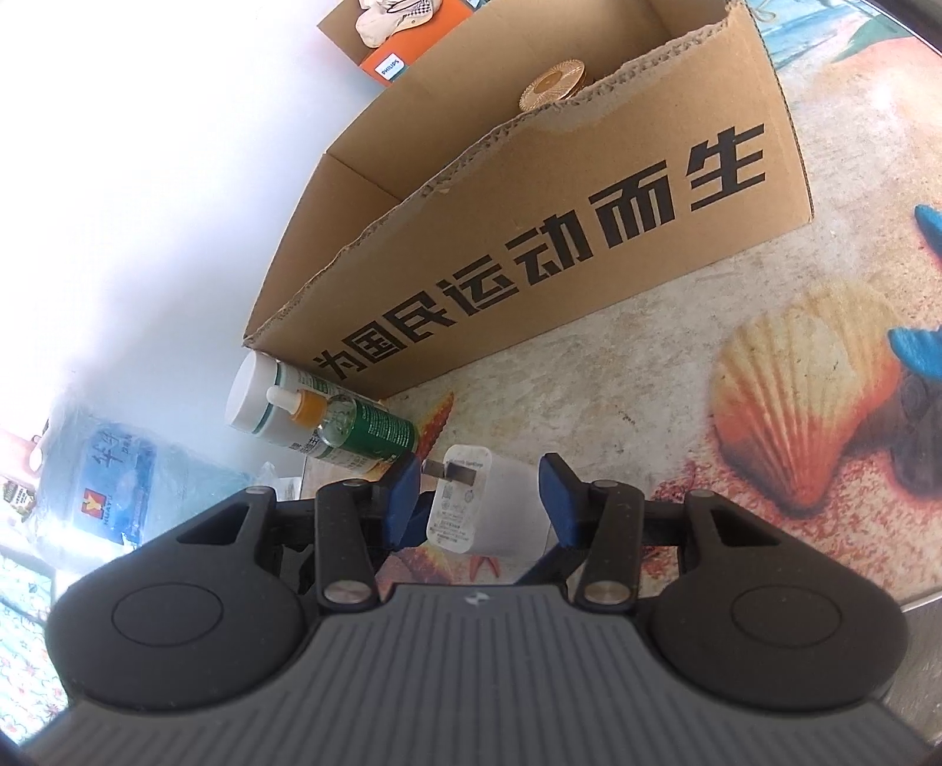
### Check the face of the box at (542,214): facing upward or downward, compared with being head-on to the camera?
downward

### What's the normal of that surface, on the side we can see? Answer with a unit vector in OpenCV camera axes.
x=-0.02, y=0.91, z=-0.42

